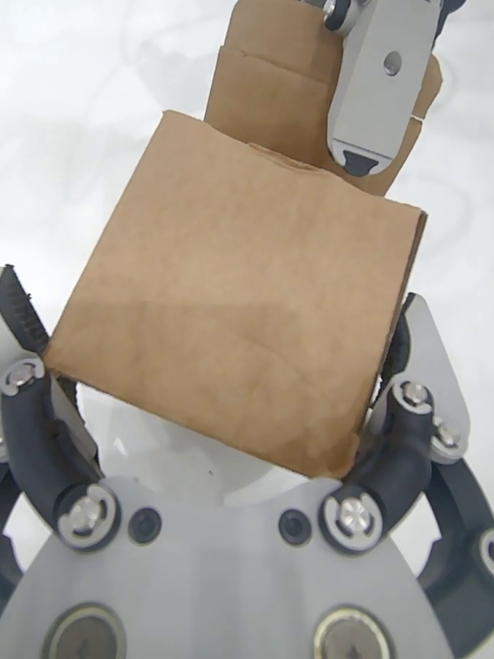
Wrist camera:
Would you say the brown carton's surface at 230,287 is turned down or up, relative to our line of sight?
Up.
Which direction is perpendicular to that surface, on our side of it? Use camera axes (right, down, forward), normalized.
(0.16, -0.19, -0.97)
